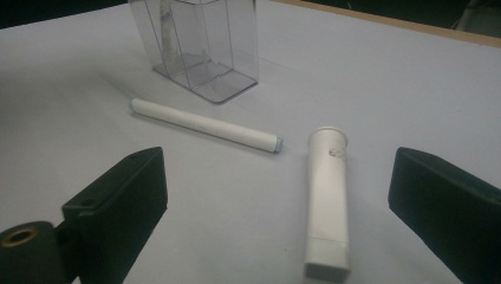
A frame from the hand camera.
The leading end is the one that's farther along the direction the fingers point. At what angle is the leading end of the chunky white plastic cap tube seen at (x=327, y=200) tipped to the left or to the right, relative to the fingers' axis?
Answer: right by 13 degrees
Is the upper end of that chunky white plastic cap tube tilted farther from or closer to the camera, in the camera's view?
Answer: farther
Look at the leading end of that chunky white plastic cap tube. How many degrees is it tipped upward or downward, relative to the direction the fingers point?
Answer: up by 27 degrees
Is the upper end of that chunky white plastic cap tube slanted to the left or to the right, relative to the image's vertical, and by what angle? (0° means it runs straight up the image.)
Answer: left by 1 degree
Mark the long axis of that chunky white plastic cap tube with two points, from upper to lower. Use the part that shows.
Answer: (x=326, y=127) and (x=328, y=281)
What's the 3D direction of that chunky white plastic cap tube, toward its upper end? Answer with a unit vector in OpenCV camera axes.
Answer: [0.19, -0.69, 0.70]
